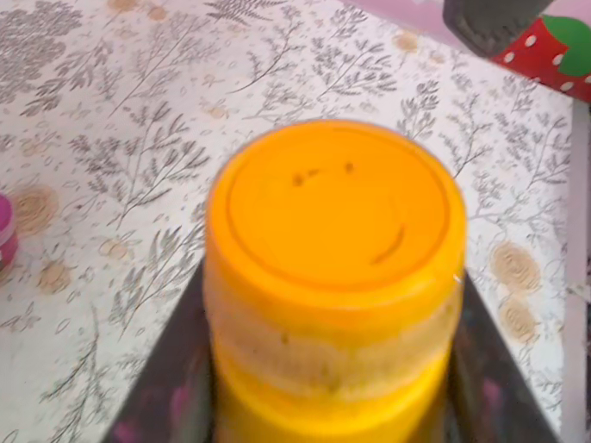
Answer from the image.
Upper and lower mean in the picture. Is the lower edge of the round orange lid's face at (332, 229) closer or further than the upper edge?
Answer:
closer
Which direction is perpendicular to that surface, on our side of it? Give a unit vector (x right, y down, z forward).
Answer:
x=-0.01, y=-0.66, z=-0.75
